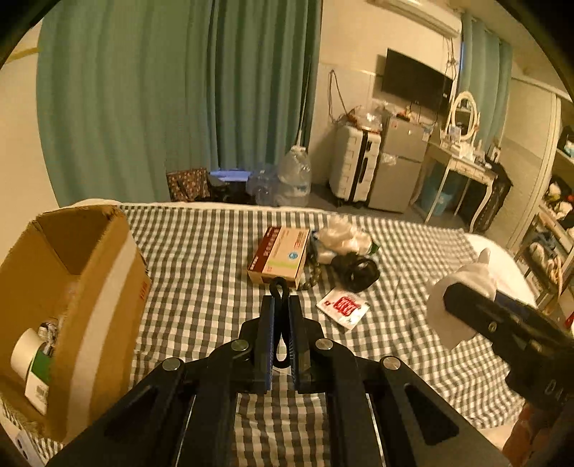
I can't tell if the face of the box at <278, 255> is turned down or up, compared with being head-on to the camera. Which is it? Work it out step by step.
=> Normal (right, down, forward): (-0.11, -0.74, -0.66)
Result: Up.
